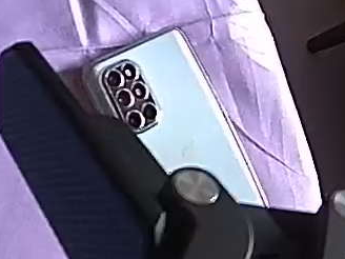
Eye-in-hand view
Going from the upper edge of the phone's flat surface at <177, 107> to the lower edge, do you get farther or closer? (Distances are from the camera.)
closer
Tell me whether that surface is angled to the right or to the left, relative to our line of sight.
right
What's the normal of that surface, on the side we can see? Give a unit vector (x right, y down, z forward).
[0.55, -0.40, -0.73]
